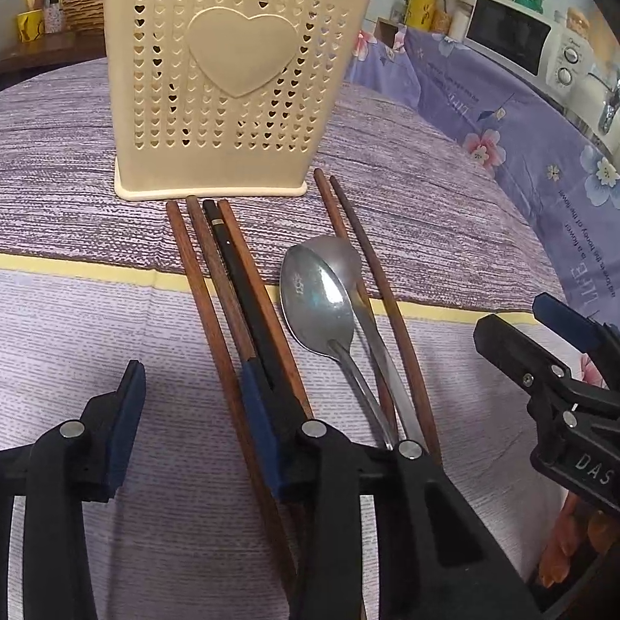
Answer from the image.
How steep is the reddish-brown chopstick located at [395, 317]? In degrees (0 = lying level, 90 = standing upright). 1°
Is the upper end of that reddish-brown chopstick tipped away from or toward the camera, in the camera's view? away
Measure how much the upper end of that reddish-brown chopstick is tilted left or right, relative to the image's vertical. left by 20°
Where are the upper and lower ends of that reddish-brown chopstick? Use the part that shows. [330, 176] and [435, 466]
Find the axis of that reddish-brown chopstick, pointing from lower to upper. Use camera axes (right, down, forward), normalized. [-0.21, -0.83, 0.52]
